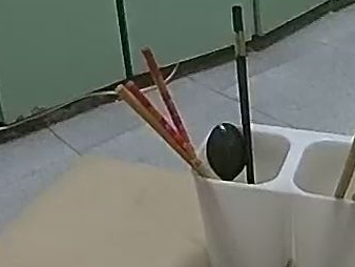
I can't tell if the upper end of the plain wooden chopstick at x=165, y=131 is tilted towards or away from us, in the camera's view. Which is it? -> Towards
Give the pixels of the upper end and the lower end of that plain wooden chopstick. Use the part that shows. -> x=120, y=83 and x=210, y=178
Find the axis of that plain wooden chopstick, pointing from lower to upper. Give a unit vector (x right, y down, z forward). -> [-0.57, -0.61, -0.55]
